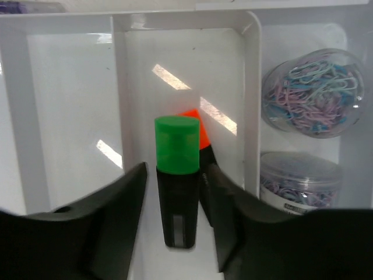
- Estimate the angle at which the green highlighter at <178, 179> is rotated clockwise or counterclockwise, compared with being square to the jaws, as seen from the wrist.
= 0 degrees
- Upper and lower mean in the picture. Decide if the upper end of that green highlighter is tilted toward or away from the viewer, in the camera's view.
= Toward the viewer
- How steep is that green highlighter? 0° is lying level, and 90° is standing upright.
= 13 degrees
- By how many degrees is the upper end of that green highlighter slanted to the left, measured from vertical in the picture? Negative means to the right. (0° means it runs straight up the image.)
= 1
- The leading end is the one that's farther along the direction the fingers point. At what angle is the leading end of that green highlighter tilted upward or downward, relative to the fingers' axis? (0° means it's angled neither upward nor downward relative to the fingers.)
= Upward by 61 degrees
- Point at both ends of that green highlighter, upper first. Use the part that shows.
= <178, 115> and <179, 248>
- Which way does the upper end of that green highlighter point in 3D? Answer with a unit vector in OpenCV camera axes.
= (0.00, -0.93, -0.36)
